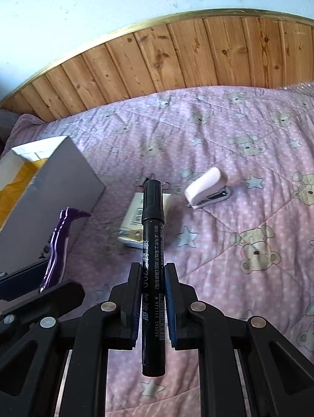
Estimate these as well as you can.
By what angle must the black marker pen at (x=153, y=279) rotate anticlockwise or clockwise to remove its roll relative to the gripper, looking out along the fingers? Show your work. Ends: upper (x=151, y=179); lower (x=154, y=376)
Axis, lower to upper (right, down, forward): x=-0.02, y=-0.85, z=0.52
Fingers: x=-0.03, y=-0.21, z=0.98
Result: turn it clockwise by 1°
